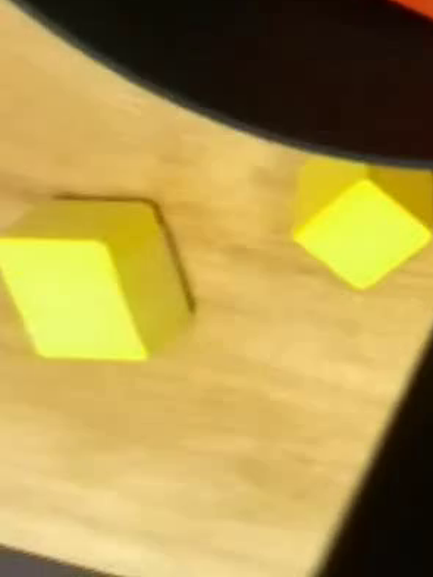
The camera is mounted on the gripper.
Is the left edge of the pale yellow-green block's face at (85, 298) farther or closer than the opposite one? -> Farther
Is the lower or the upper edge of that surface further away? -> The lower edge
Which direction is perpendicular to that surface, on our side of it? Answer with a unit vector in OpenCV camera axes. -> x=-0.48, y=0.56, z=-0.67
